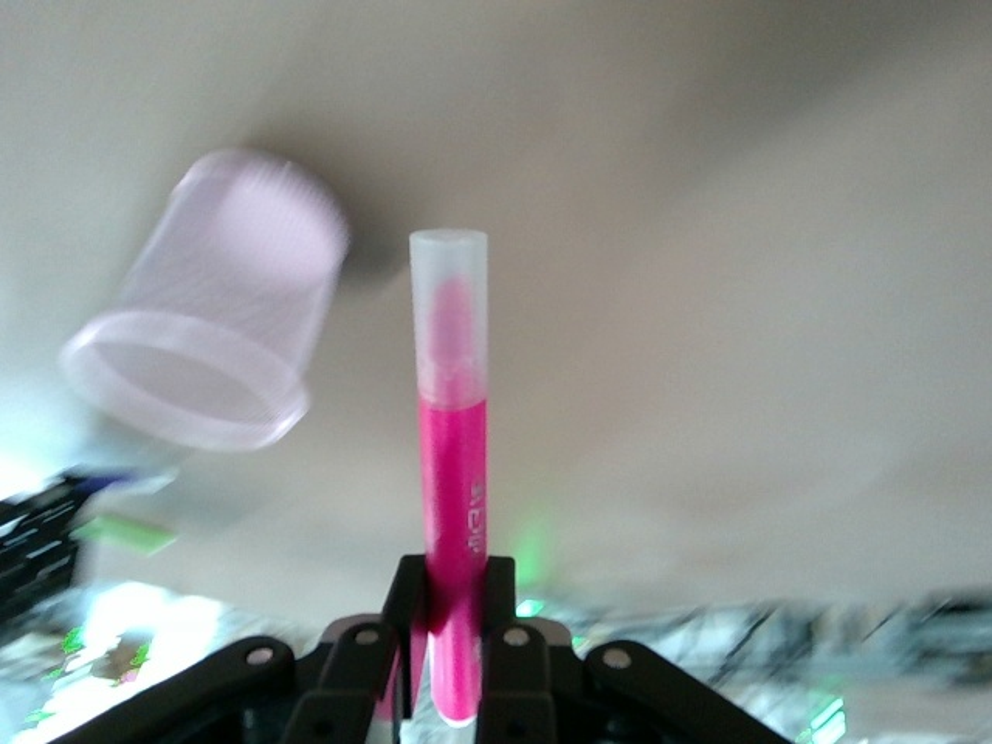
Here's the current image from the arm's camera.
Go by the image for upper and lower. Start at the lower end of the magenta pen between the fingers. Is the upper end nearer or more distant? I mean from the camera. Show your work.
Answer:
Ends: upper 448,230; lower 457,725
Axis, lower to upper (right, down, forward): x=0.01, y=-0.94, z=-0.34
Result: Nearer
